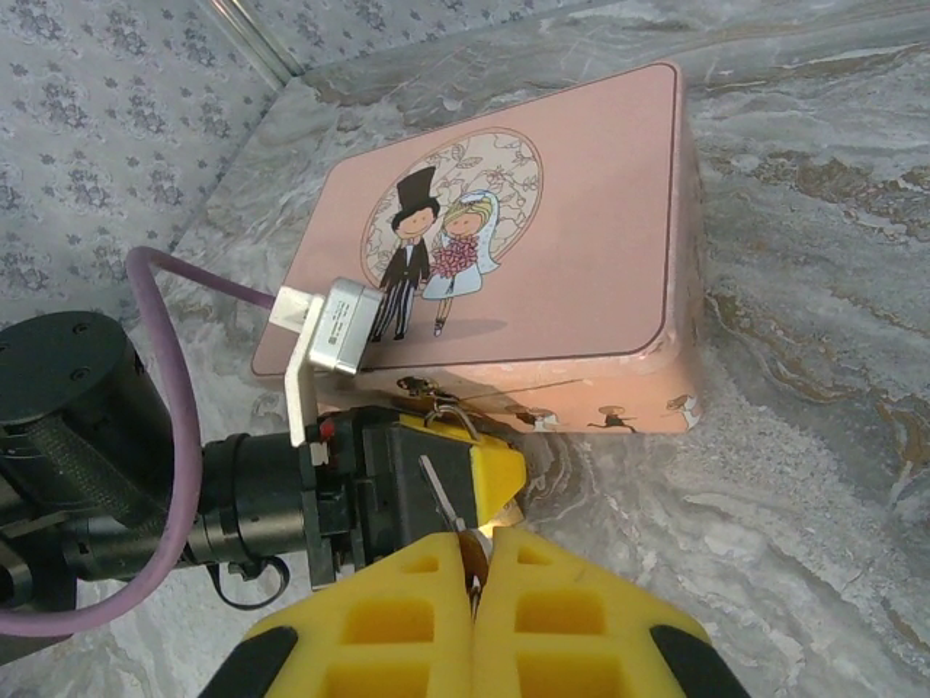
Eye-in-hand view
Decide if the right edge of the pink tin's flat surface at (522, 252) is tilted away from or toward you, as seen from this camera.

Toward

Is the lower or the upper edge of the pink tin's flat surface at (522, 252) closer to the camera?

Lower

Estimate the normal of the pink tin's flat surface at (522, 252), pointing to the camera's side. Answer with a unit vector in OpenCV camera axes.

(-0.49, -0.45, -0.74)

